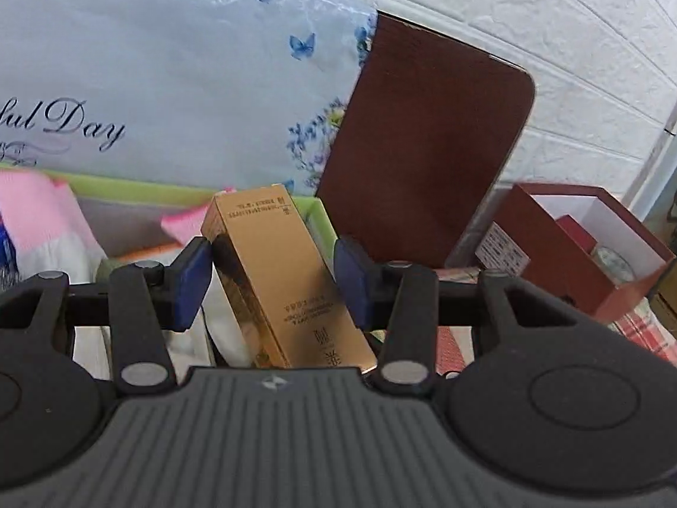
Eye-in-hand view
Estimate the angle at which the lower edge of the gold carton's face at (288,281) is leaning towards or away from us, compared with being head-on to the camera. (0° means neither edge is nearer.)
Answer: towards by 21°
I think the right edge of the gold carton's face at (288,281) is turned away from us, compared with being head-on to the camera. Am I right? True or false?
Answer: true
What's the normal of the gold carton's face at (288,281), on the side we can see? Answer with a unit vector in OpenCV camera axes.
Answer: (0.32, -0.41, -0.85)
